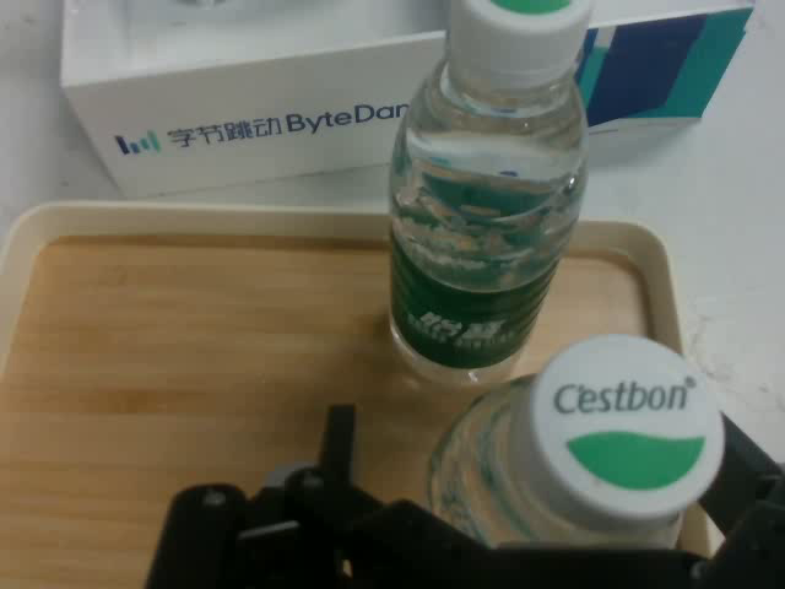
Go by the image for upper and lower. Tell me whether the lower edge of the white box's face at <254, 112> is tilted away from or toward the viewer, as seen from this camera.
Away

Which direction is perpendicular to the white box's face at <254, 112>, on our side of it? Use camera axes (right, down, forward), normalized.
[0.18, 0.87, -0.46]

